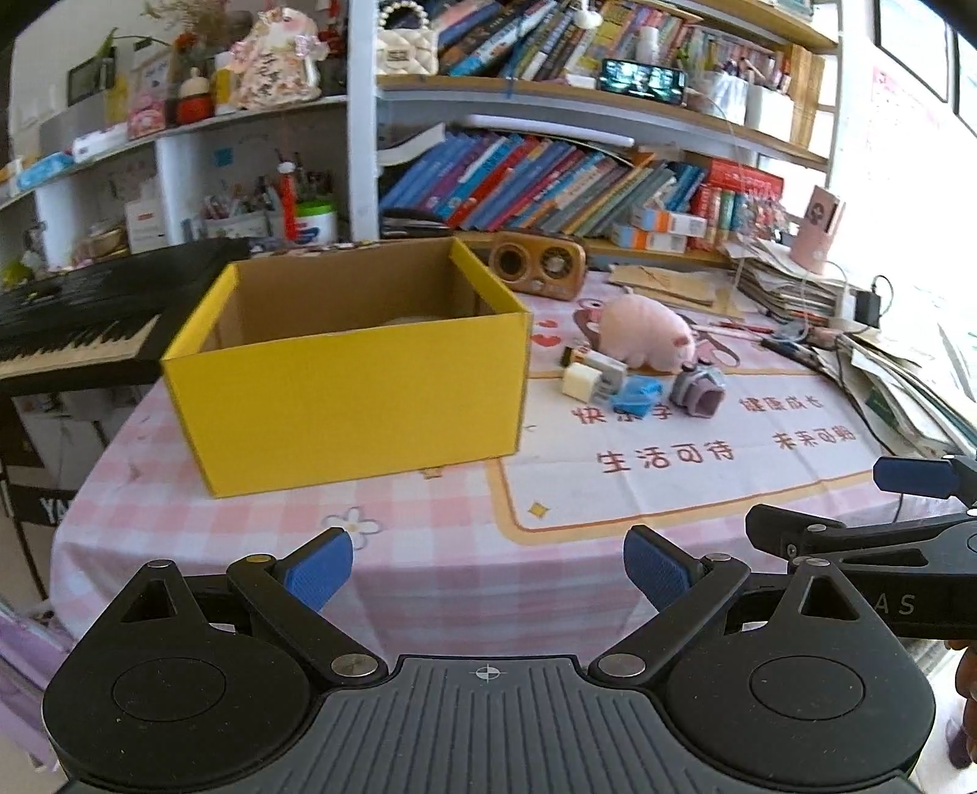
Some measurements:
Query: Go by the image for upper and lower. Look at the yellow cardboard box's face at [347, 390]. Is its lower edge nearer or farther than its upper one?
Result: Farther
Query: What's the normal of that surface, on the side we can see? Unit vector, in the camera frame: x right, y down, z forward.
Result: x=0.29, y=0.54, z=-0.79
